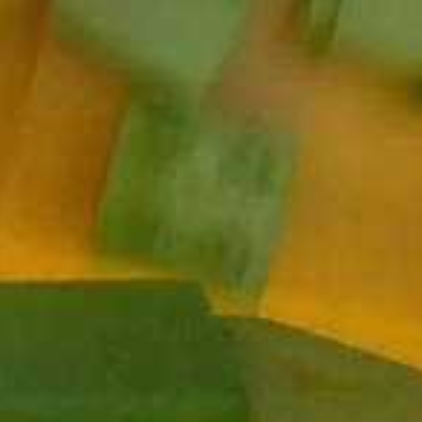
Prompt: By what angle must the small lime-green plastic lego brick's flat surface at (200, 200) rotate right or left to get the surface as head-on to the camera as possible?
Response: turn it 6 degrees left

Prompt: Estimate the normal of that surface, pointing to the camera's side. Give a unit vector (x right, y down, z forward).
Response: x=0.10, y=0.03, z=-0.99

